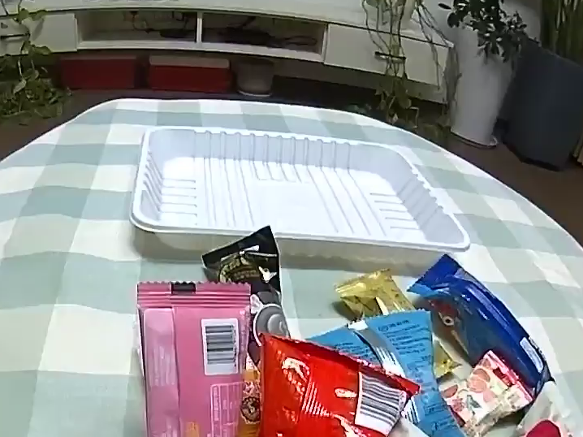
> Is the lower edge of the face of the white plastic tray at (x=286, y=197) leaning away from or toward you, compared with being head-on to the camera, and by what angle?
61 degrees toward me.
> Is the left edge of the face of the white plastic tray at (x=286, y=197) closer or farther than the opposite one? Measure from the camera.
Closer.
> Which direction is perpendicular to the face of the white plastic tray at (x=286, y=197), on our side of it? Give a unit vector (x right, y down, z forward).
(0.15, -0.84, -0.52)
